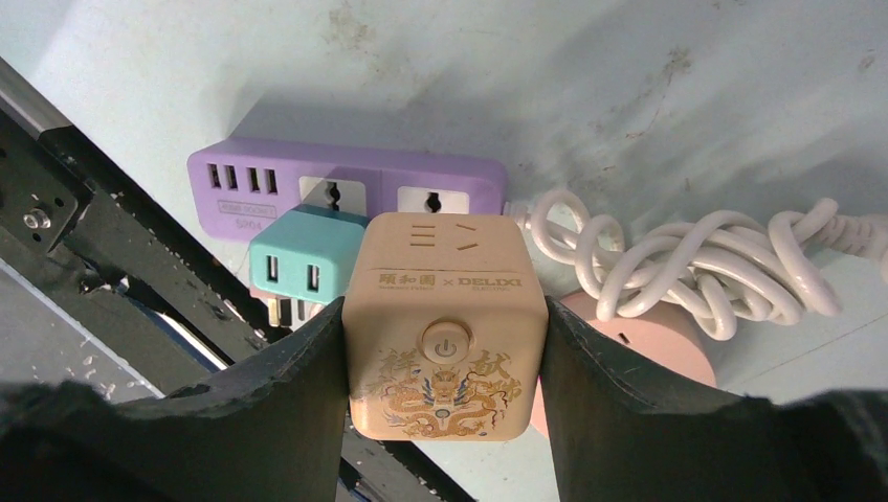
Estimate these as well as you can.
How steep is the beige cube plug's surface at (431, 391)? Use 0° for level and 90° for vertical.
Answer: 13°
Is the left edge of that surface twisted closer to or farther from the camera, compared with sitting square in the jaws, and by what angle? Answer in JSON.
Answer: {"direction": "closer", "degrees": 2}
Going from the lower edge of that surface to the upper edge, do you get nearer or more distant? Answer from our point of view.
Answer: nearer
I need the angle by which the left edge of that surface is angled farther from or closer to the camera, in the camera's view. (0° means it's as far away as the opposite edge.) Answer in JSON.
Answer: {"direction": "none", "degrees": 0}
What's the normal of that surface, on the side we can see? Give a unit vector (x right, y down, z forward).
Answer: [0.03, 0.36, -0.93]
